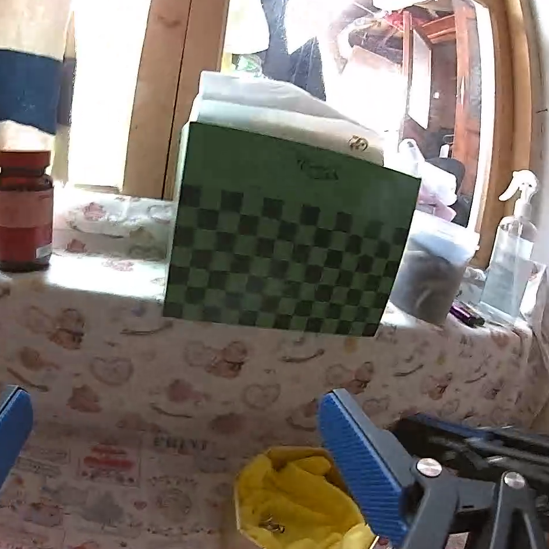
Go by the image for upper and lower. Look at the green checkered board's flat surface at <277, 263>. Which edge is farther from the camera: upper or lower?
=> lower
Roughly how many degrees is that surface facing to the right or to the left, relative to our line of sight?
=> 17° right
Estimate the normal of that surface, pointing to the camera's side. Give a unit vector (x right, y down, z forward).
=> (0.26, 0.37, -0.89)
